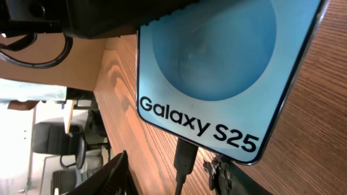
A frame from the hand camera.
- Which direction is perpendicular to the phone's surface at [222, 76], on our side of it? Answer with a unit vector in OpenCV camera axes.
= [-0.49, 0.27, -0.83]
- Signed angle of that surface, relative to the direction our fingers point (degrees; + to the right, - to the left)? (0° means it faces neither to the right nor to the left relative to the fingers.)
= -30
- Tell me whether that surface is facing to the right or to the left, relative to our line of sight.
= To the left.
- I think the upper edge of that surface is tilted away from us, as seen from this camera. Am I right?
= No.
